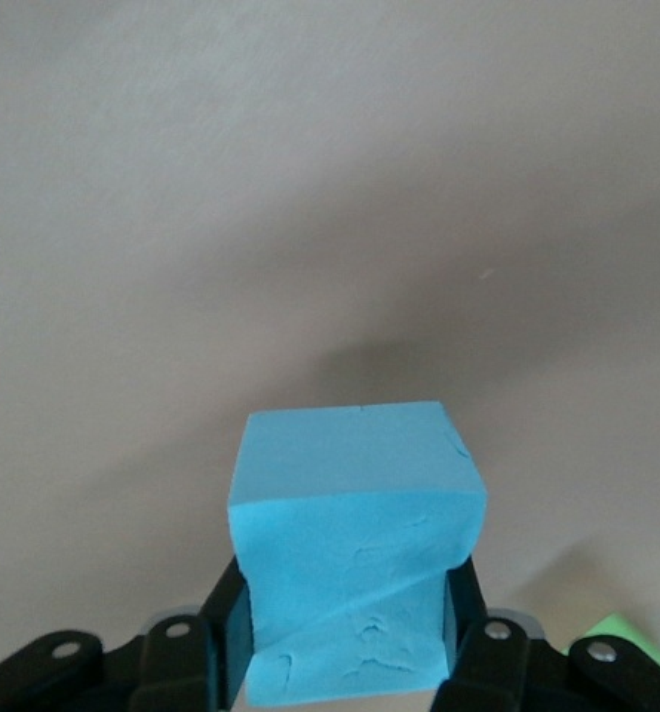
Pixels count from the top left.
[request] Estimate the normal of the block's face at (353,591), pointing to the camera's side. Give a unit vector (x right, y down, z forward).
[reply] (0.01, 0.26, -0.96)
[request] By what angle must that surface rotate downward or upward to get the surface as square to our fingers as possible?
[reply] Turn it upward by 11 degrees
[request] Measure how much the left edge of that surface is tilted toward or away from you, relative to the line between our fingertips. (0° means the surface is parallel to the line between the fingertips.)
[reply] Toward me by 6 degrees
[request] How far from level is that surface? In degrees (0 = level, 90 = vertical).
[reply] 5 degrees
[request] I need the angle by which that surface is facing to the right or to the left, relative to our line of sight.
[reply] To the right by 4 degrees
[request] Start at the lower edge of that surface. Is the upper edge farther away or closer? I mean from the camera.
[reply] Closer
